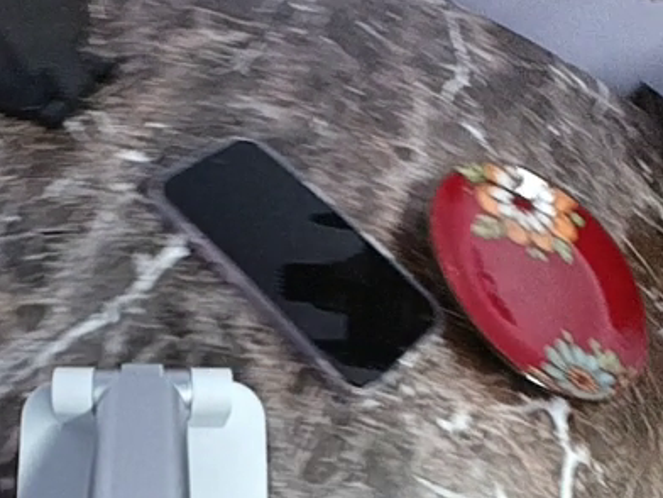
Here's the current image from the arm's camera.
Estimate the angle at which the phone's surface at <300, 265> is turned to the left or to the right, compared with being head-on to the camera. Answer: right by 19°
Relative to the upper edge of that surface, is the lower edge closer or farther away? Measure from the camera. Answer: closer
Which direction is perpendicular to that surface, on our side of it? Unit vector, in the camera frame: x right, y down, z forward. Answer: x=0.30, y=-0.60, z=-0.74
